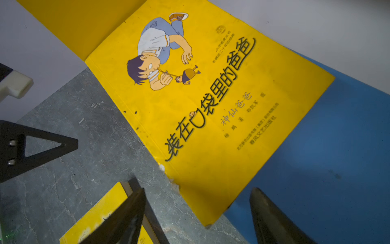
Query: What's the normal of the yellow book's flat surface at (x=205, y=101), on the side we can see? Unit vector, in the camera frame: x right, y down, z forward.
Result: [-0.21, -0.27, -0.94]
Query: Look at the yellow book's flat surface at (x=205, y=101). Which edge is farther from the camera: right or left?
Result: the left edge
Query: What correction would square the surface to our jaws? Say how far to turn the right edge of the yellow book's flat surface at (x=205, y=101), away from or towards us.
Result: turn it 12 degrees away from us
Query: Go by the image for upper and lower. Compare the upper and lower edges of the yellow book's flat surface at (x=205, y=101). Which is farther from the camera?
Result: the upper edge
